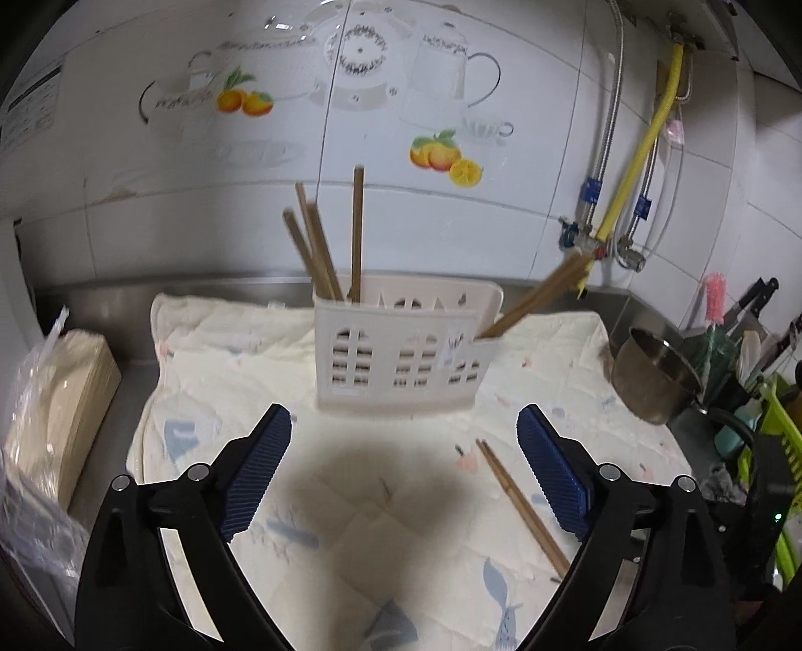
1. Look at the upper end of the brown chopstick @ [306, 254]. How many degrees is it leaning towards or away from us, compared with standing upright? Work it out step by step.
Ends: upper [284, 209]; lower [328, 299]
Axis, lower to upper (right, down, forward): [-0.13, -0.53, -0.84]
Up: [0.15, -0.83, -0.54]
Result: 21 degrees towards
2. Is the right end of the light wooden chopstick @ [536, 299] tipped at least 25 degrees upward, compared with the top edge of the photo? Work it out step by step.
Ends: right [590, 255]; left [480, 342]
Result: yes
